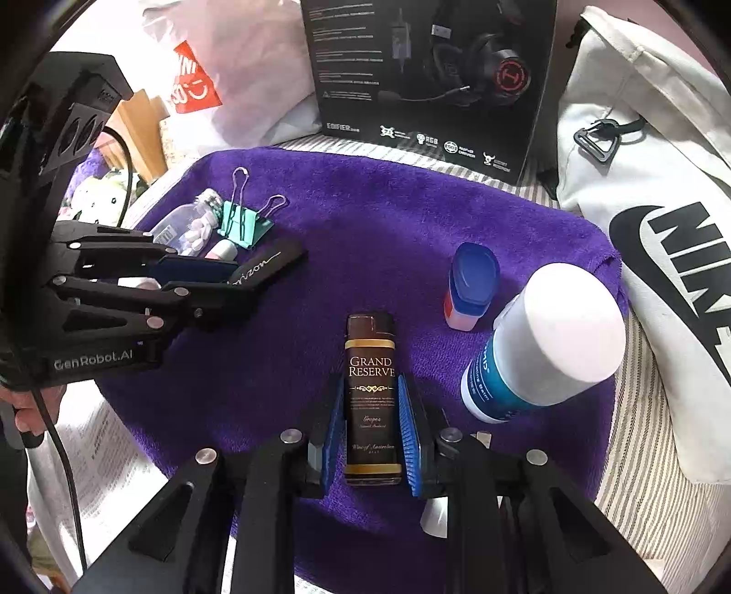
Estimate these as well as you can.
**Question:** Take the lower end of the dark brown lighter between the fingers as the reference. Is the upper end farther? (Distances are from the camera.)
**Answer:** Yes

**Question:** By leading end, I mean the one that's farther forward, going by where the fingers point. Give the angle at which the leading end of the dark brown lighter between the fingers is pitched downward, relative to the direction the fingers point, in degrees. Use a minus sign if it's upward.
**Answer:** -46

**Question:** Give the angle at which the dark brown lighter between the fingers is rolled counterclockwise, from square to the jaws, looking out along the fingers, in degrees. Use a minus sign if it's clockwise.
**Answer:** -1

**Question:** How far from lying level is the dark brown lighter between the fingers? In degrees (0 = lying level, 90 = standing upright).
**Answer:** 1°

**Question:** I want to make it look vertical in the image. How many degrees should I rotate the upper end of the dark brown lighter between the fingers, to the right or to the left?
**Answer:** Turn it 1° left

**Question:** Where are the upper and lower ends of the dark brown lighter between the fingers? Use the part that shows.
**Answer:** x=372, y=311 and x=370, y=485

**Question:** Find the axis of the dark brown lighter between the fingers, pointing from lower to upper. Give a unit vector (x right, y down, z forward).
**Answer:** [0.02, -0.85, 0.52]

